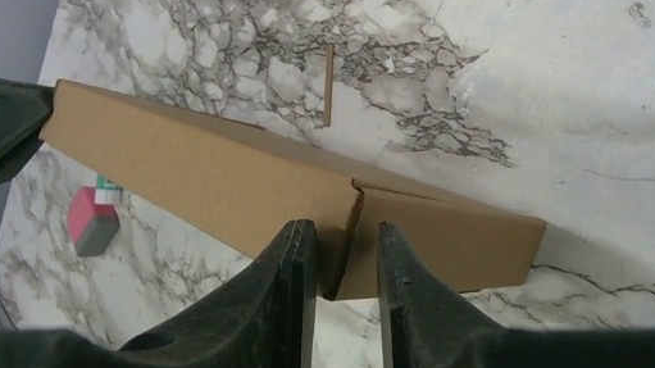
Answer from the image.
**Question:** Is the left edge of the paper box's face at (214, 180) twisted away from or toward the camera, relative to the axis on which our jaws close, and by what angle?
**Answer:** away by 36 deg

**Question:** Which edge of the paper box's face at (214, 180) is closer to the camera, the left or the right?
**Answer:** right

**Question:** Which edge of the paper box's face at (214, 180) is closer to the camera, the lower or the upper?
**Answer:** lower

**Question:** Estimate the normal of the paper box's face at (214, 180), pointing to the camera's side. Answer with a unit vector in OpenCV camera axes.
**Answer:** (-0.65, -0.12, -0.75)

